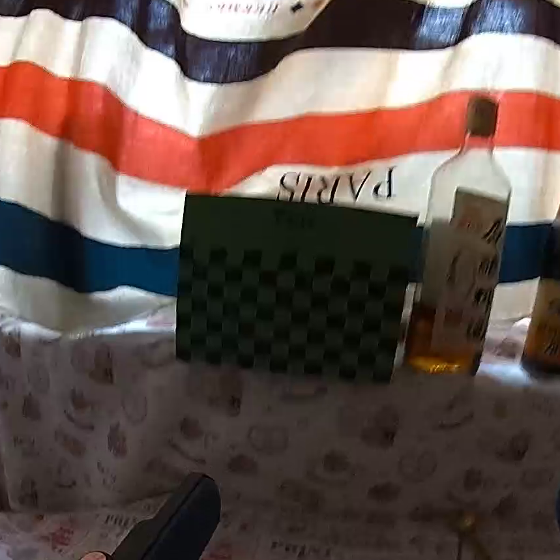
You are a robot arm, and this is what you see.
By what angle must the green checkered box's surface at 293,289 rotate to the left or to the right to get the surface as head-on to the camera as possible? Turn it 7 deg right.
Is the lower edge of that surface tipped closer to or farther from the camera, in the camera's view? Farther.
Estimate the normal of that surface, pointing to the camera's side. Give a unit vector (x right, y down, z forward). [-0.15, 0.13, -0.98]
